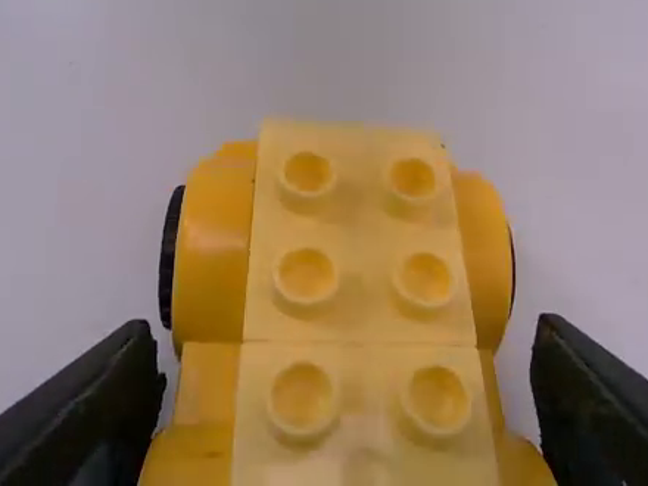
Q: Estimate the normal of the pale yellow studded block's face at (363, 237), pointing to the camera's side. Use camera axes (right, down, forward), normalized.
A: [0.07, -0.47, -0.88]
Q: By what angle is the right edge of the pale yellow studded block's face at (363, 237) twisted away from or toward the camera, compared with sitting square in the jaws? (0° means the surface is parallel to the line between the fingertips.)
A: 6° away
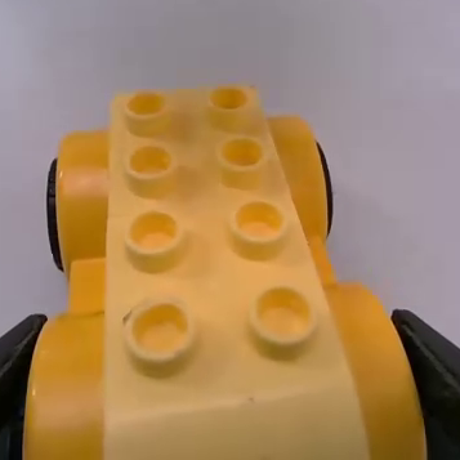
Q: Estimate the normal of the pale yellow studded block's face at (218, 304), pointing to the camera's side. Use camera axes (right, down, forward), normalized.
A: [0.03, -0.63, -0.78]
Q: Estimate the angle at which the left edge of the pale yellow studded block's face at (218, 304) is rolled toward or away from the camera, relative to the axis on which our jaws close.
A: 2° toward
